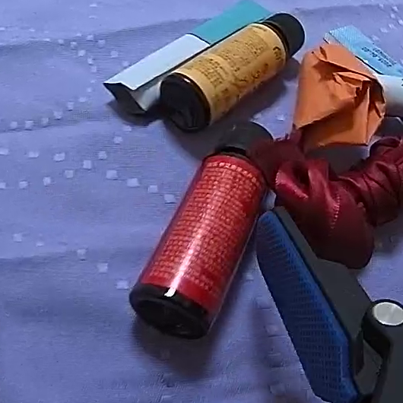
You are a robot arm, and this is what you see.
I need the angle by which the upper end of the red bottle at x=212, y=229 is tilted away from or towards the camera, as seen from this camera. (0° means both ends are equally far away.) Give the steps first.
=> Ends: upper x=259, y=126; lower x=159, y=330
Axis, lower to upper (right, down, forward): (0.38, -0.75, 0.55)
Result: 33 degrees away
